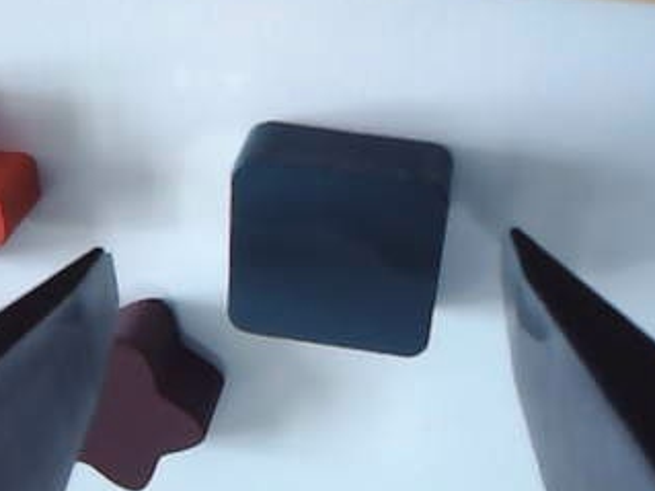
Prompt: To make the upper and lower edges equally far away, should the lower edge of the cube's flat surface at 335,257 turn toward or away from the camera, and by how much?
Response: Turn it 35° toward the camera.

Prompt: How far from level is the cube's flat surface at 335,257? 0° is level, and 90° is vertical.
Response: 4°.

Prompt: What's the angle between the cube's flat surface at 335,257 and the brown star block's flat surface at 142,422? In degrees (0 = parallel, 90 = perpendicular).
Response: 1°.

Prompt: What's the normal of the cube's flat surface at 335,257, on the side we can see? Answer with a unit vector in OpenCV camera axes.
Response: [-0.12, 0.55, -0.82]

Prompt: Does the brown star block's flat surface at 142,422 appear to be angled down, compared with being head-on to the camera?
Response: Yes.

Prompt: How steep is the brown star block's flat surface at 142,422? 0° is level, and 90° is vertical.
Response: 3°.

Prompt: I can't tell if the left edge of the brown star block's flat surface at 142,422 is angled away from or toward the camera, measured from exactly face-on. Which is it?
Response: Away from the camera.

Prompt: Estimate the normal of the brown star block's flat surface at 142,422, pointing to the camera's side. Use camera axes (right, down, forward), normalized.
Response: [-0.11, 0.56, -0.82]

